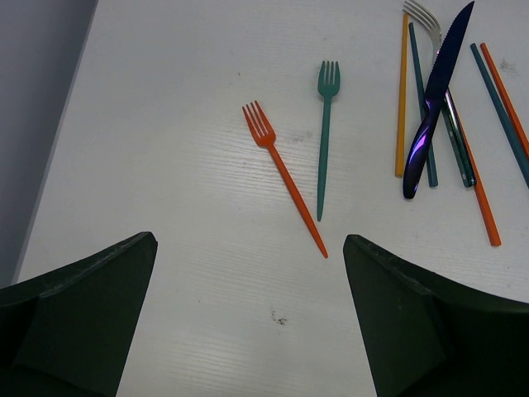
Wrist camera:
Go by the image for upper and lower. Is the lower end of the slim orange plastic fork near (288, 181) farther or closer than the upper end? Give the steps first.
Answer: Ends: lower (328, 257); upper (247, 104)
Axis, upper to lower (right, down, forward): (0.44, 0.87, -0.20)
Result: closer
